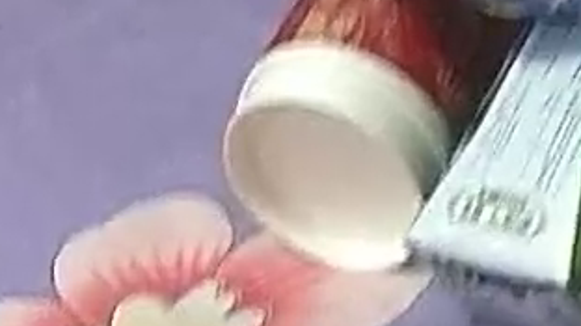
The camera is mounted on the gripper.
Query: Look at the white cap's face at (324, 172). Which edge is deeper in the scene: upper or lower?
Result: lower
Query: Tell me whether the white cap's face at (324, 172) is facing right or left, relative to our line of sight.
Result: left
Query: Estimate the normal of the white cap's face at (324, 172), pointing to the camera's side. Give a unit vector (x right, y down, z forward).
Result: (-0.44, 0.69, -0.57)
